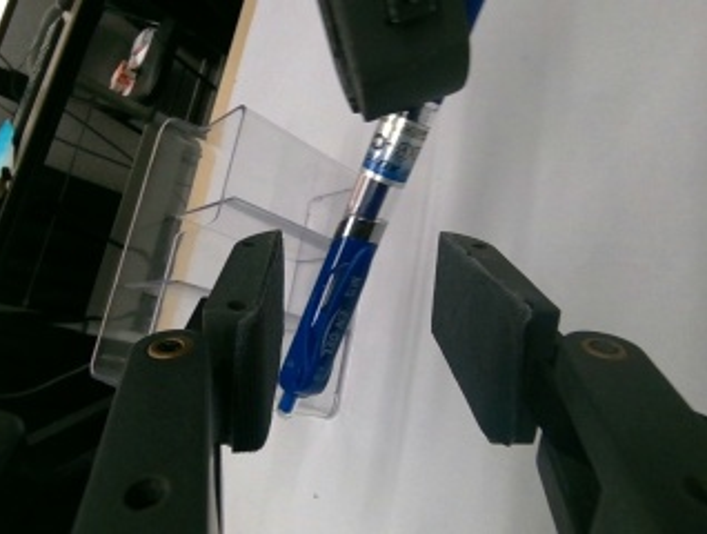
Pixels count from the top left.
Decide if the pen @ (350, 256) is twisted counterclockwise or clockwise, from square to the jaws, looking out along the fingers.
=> clockwise
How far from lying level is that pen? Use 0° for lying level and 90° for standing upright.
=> 11°
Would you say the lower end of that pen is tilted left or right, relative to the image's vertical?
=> left
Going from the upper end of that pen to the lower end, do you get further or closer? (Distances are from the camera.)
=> further
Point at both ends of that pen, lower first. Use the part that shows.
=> (288, 414) and (413, 94)
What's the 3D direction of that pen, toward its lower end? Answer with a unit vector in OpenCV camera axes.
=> [-0.35, 0.89, 0.27]
